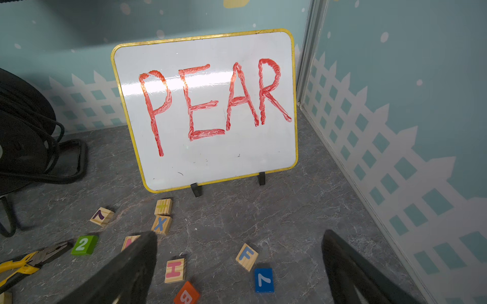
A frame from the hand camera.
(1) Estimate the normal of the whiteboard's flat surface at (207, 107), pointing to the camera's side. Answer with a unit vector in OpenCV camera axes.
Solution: x=0.16, y=0.25, z=-0.95
